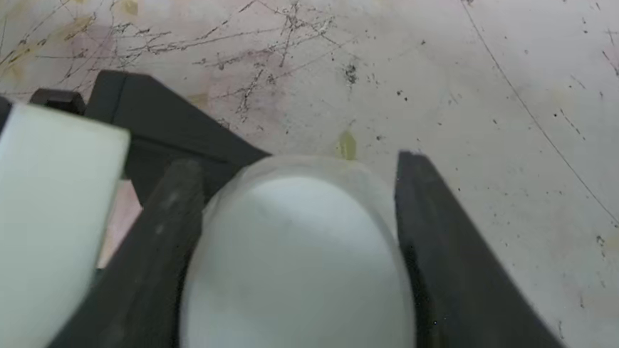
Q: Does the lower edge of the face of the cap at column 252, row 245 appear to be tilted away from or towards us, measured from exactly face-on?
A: away
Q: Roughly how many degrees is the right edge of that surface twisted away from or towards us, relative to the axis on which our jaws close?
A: towards by 2°
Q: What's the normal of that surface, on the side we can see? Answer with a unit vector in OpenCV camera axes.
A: [-0.01, 0.07, -1.00]
